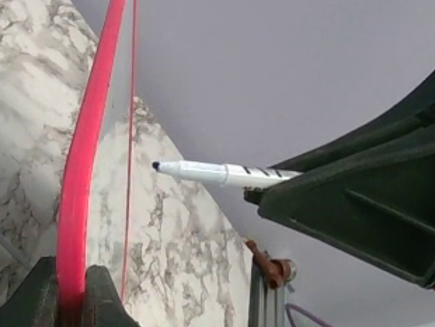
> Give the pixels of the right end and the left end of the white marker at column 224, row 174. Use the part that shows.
column 298, row 181 and column 153, row 167
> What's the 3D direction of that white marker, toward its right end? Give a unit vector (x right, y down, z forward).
x=0.94, y=0.10, z=0.32
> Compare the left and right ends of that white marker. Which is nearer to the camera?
The left end
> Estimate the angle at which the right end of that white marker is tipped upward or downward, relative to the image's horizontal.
Downward by 5 deg
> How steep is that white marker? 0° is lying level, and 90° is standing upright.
41 deg
